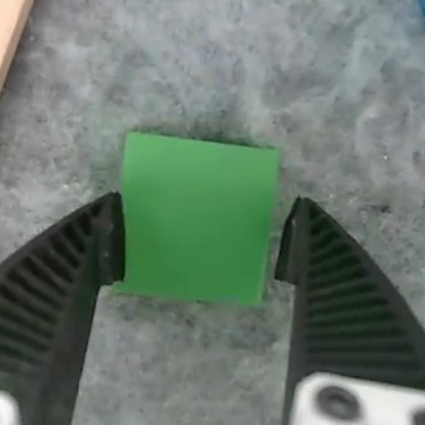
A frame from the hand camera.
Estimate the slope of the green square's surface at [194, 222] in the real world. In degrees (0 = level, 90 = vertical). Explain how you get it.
Normal (right, down, forward): [0.14, 0.17, -0.98]
Up: [0.18, 0.17, -0.97]
Result: 2 deg
